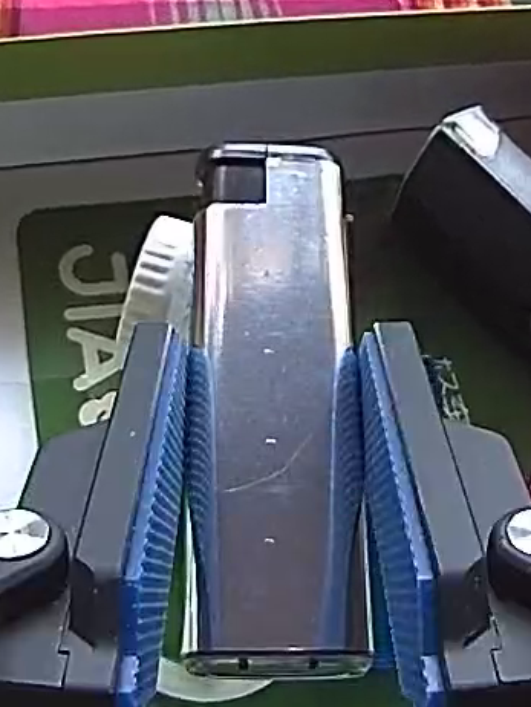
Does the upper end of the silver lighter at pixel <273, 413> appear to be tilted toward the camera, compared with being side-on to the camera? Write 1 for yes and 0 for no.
0
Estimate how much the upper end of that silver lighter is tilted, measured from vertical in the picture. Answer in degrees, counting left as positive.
1
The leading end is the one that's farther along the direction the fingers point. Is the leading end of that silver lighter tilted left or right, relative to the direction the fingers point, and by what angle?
left by 1 deg
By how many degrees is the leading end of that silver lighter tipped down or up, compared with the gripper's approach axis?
up by 30 deg
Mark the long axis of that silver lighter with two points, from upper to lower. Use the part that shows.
<268, 145> and <279, 678>
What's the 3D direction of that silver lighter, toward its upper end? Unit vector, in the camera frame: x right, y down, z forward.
[-0.01, -0.87, 0.50]
